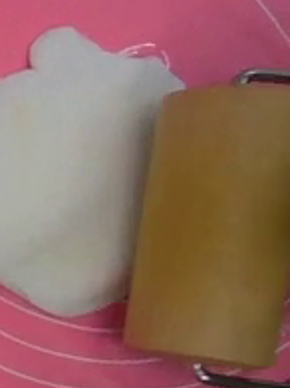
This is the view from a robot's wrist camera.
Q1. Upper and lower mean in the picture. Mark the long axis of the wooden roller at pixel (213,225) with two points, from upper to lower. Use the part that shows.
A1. (227,83) and (200,364)

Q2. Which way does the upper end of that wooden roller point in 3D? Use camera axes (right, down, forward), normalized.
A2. [0.05, -1.00, 0.05]

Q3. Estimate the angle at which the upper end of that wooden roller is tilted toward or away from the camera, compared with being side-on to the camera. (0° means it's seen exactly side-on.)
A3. 1 degree away.

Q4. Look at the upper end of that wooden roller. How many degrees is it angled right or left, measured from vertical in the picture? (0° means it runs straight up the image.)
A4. 6 degrees right.

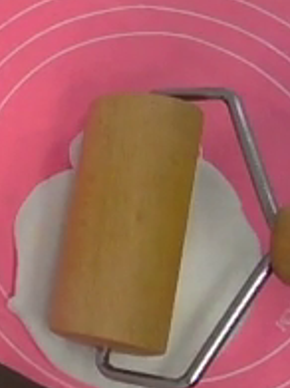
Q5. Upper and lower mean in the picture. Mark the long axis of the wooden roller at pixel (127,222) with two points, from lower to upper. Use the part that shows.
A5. (109,350) and (144,93)

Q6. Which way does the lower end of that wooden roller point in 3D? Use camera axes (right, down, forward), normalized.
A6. [-0.12, 0.98, -0.16]

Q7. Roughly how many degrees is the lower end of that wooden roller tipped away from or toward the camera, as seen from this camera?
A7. 7 degrees toward.

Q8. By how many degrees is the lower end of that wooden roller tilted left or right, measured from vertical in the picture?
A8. 8 degrees left.

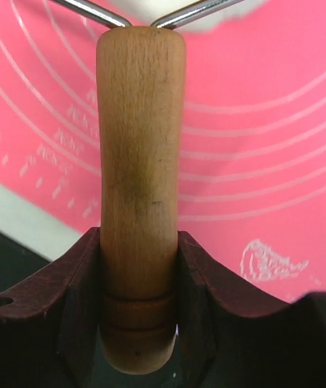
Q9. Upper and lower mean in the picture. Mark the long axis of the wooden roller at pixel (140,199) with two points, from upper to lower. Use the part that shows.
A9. (143,26) and (136,373)

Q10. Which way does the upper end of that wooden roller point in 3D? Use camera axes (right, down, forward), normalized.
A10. [0.04, -0.97, -0.24]

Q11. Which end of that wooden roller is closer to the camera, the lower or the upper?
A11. Upper.

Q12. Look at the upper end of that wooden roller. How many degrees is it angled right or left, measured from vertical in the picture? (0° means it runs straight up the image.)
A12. 1 degree right.

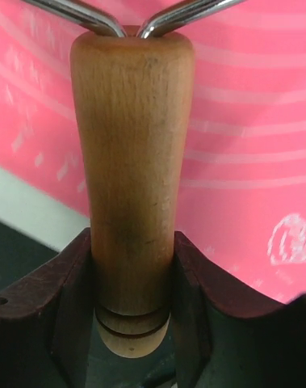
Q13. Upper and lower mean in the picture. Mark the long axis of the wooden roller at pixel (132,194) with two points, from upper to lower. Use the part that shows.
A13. (135,32) and (130,357)

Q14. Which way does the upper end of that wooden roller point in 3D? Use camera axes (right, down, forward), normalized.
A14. [0.04, -0.85, -0.52]

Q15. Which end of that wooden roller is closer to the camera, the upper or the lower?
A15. Upper.

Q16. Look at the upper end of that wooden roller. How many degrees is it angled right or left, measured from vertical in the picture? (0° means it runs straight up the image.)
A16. 1 degree right.

